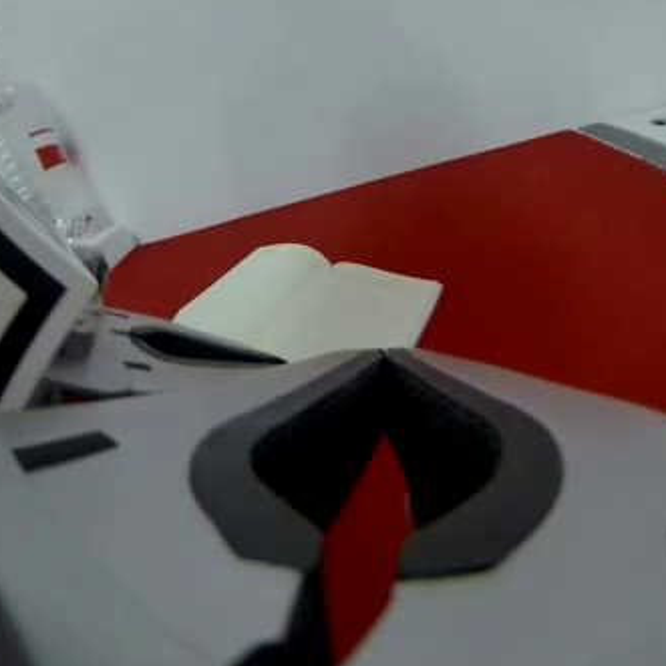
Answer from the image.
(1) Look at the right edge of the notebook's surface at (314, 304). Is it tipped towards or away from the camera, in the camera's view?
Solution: Towards the camera
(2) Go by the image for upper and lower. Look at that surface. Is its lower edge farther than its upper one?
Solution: No
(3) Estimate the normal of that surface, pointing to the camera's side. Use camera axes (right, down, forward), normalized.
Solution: [-0.32, -0.59, -0.74]
